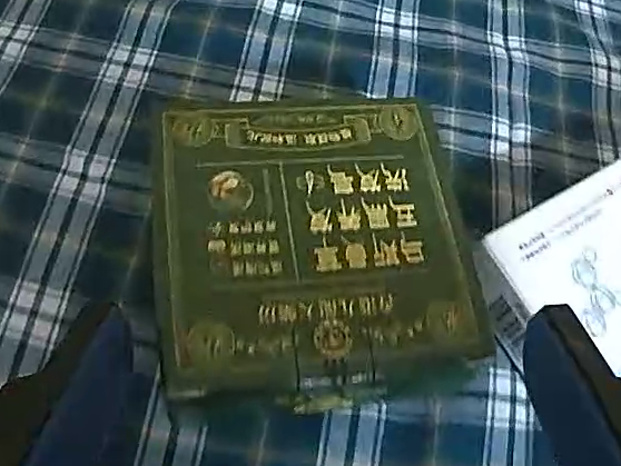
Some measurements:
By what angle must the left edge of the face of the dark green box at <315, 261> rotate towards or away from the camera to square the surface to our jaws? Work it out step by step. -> Normal (right, down, forward): x=0.15, y=-0.45, z=-0.88
Line between the fingertips: x=1.00, y=0.01, z=-0.01
Result: Turn it 9 degrees away from the camera
